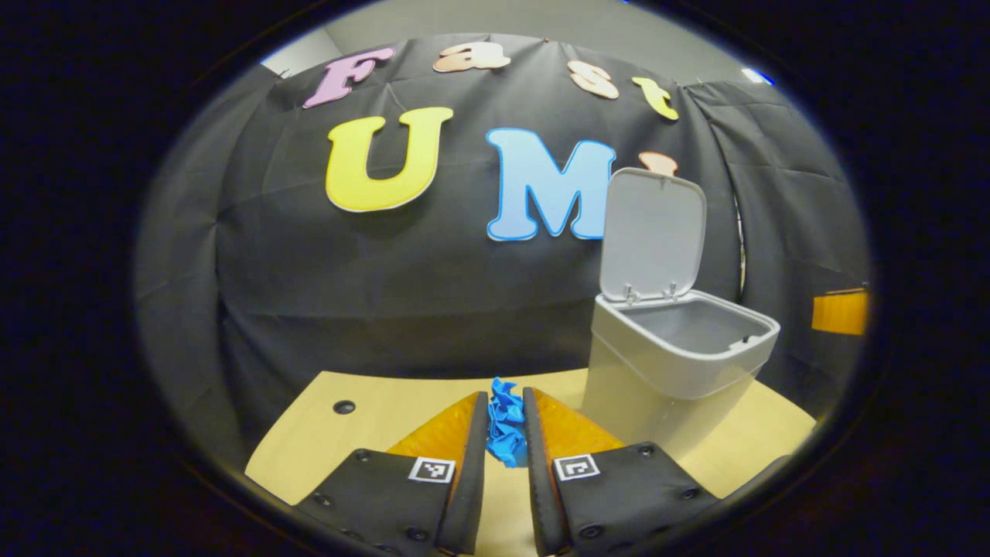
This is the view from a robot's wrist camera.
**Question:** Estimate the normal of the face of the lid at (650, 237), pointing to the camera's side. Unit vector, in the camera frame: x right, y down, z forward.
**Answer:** x=0.14, y=0.28, z=-0.95

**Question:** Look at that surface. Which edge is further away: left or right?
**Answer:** the right edge

